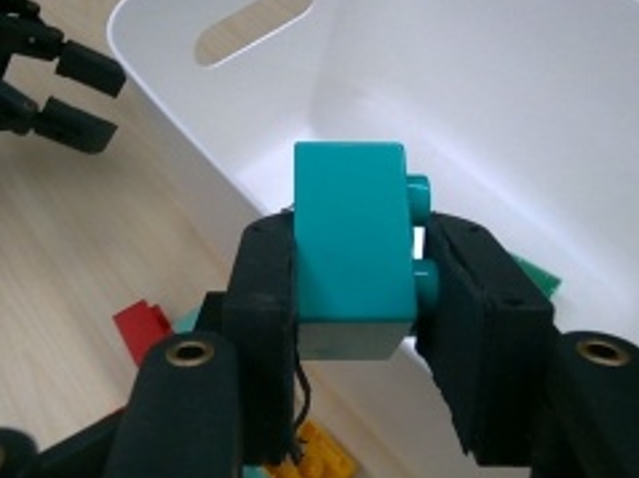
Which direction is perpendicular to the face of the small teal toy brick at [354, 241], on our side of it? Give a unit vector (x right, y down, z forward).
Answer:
x=0.01, y=-0.36, z=-0.93
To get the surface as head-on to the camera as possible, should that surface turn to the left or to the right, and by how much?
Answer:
Turn it 4 degrees left.
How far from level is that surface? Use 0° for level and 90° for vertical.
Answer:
11 degrees.
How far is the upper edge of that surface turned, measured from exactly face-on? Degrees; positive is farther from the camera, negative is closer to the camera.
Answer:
21
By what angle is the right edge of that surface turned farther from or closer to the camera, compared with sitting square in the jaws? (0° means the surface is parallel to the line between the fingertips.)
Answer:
1 degree closer.
